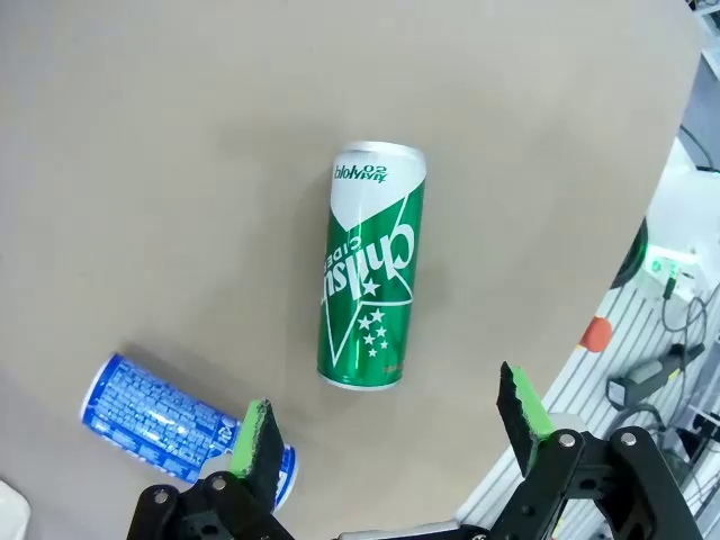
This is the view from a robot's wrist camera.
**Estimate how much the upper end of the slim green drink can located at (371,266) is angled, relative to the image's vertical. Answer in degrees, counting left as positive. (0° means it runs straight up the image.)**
-6

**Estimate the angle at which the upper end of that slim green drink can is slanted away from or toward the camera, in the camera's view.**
toward by 7°

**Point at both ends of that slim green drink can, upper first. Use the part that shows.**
(384,142) and (356,389)

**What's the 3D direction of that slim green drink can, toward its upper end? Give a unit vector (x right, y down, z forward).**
[0.11, -0.99, -0.12]

